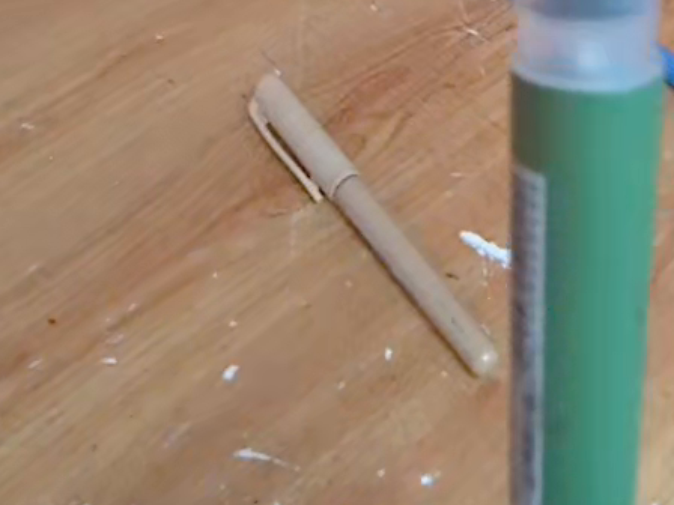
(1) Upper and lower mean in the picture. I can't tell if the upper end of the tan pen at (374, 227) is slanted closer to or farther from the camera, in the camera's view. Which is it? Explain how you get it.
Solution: Ends: upper (254, 84); lower (495, 371)
Axis, lower to upper (right, down, forward): (-0.58, -0.67, 0.47)
Result: farther
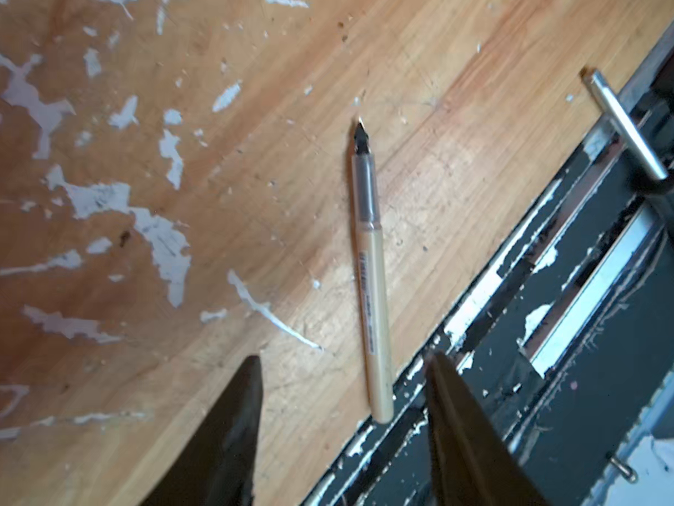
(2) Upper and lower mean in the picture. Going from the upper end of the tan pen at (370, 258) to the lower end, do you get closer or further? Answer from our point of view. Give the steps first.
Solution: Ends: lower (383, 423); upper (359, 119)
Axis, upper to lower (right, down, forward): (0.08, 0.97, 0.22)
Result: further
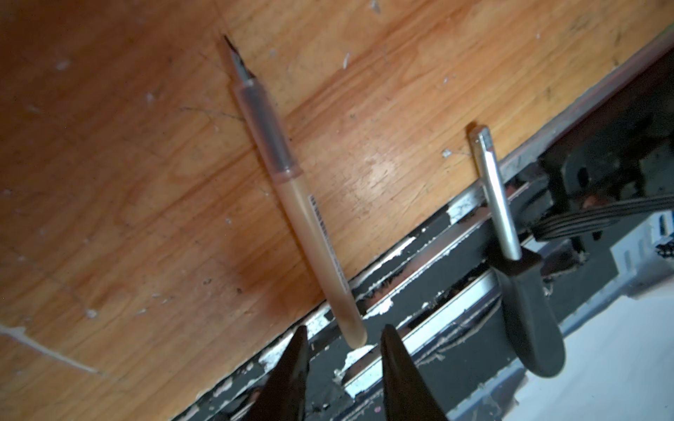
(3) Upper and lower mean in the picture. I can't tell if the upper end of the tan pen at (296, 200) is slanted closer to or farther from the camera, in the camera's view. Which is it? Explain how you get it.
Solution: Ends: upper (225, 36); lower (361, 346)
Axis, lower to upper (right, down, forward): (-0.36, -0.87, -0.34)
Result: closer
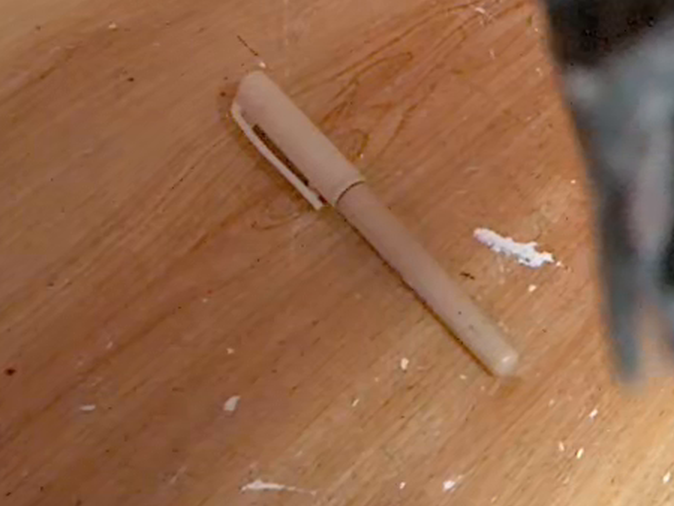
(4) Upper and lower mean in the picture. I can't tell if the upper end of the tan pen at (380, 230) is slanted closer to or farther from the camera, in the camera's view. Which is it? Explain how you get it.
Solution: Ends: upper (234, 85); lower (516, 367)
Axis, lower to upper (right, down, forward): (-0.63, -0.66, 0.42)
Result: farther
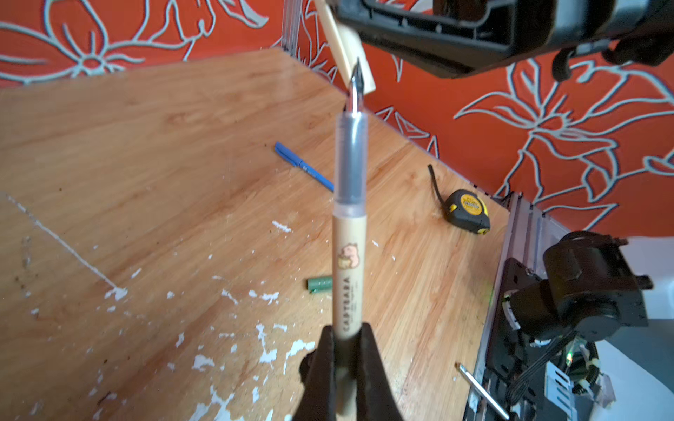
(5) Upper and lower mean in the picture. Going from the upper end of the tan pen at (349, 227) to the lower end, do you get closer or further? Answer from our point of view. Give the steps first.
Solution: Ends: lower (344, 415); upper (353, 62)
Axis, upper to lower (right, down, forward): (-0.02, 0.99, 0.16)
Result: further
